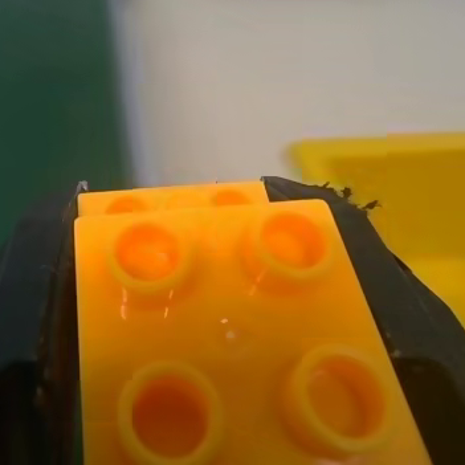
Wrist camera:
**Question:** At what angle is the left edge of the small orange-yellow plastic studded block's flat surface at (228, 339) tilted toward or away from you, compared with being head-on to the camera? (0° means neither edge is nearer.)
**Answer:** toward by 6 degrees

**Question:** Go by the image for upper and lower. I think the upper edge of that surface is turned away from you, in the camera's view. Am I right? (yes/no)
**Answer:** yes

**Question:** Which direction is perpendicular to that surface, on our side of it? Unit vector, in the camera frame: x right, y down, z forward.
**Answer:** [0.11, -0.41, -0.91]

